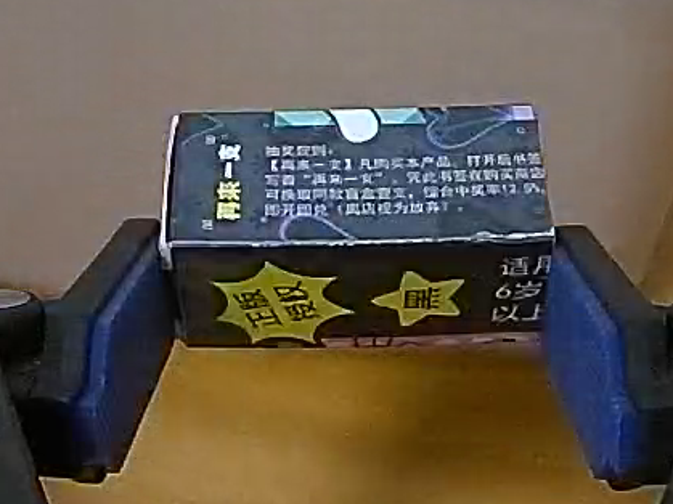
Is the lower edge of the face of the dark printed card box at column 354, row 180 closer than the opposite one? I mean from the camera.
Yes.
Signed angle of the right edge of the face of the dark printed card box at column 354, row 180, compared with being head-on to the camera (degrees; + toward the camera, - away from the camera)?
1
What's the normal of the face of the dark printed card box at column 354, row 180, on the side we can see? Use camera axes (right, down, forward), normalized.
x=-0.03, y=-0.63, z=-0.78
